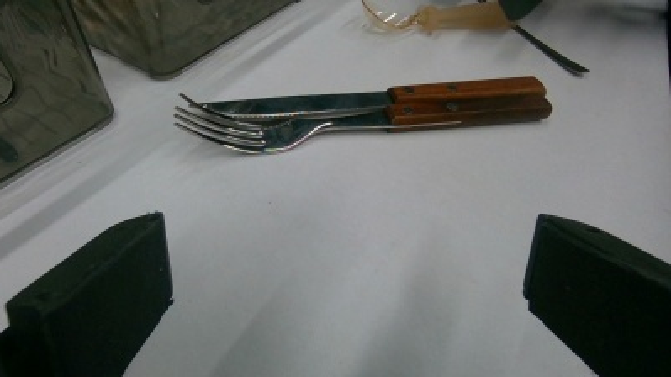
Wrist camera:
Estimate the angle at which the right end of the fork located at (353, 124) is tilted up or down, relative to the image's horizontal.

6 degrees up

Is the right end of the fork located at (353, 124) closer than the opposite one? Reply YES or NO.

NO

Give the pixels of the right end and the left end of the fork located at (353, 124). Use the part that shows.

(550, 103) and (178, 143)

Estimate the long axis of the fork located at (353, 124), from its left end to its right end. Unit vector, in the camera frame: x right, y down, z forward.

x=0.97, y=-0.13, z=0.21

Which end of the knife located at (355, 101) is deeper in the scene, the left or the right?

right

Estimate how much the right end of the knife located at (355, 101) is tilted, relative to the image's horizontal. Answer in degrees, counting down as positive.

-5

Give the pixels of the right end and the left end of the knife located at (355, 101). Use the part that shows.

(546, 85) and (185, 116)

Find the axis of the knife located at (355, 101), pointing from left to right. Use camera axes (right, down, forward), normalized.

x=0.98, y=-0.12, z=0.19

